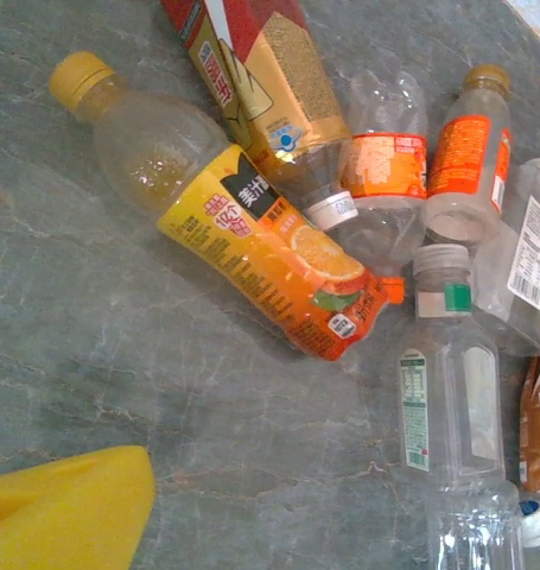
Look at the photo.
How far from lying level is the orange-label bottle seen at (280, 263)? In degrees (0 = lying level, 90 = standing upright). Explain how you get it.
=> Ends: right (362, 338); left (191, 182)
Axis, left to right (right, down, forward): x=0.74, y=0.67, z=0.10
Up: x=0.30, y=-0.16, z=-0.94
Result: 1°
